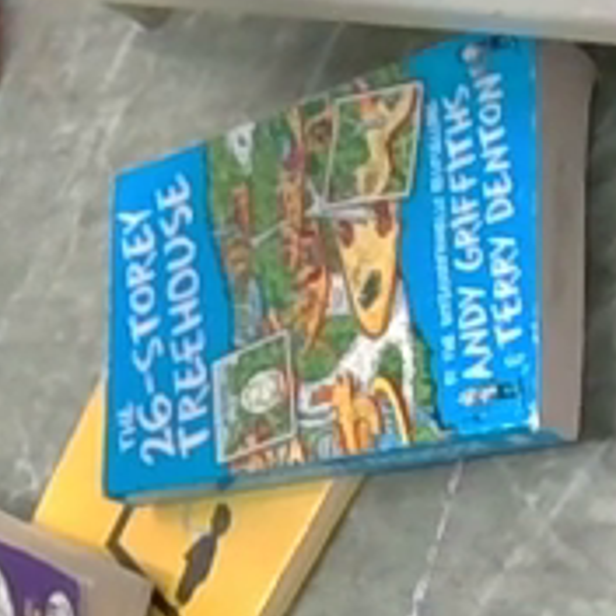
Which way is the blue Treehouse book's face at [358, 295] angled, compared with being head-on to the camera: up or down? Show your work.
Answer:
Normal (right, down, forward): [-0.68, -0.24, -0.69]
Result: Up.
